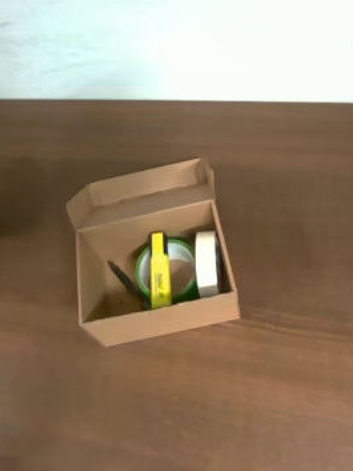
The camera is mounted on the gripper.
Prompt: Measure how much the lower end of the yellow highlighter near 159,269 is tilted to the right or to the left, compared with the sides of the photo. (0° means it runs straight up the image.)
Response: Right by 2°

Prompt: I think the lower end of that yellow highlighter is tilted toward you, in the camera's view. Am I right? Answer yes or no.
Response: Yes

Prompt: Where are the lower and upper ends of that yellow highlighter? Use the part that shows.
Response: 161,307 and 158,232

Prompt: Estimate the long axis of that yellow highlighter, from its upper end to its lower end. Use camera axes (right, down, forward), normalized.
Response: (0.05, 0.94, -0.35)

